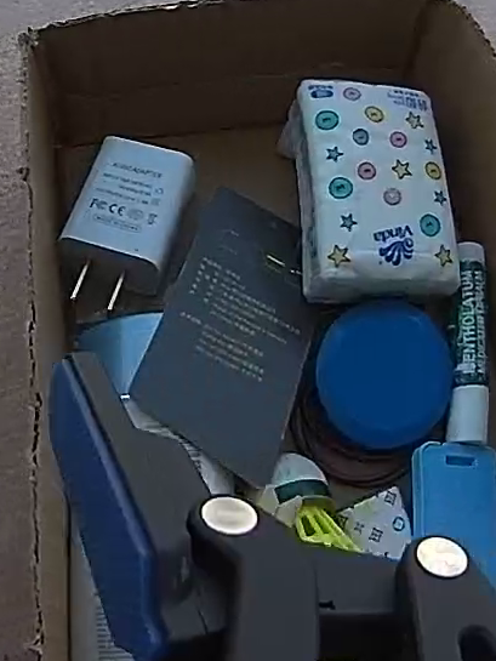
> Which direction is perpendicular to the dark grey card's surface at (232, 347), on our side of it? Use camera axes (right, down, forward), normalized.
x=0.41, y=-0.49, z=-0.77
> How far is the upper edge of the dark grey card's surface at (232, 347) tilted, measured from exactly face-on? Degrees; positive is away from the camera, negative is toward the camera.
31
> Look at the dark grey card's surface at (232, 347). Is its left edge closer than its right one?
Yes.
